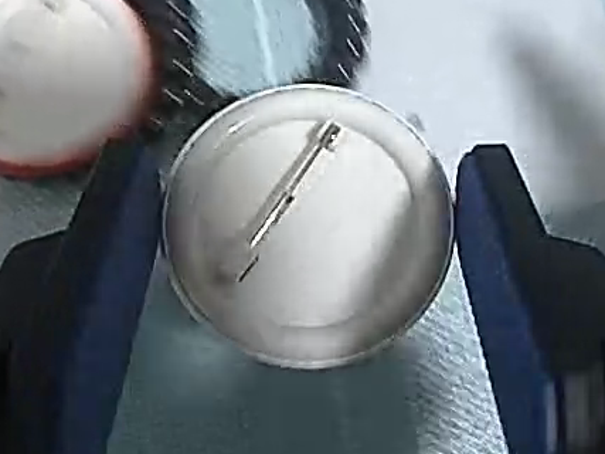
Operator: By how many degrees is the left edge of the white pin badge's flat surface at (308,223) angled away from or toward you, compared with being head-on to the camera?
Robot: 2 degrees toward
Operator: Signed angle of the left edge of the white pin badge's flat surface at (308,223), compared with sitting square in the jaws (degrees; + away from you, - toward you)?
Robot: 0
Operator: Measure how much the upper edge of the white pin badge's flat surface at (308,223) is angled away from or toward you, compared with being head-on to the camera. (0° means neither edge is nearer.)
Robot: 13 degrees away
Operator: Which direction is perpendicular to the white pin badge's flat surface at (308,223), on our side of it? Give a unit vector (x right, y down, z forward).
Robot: (0.02, -0.23, -0.97)
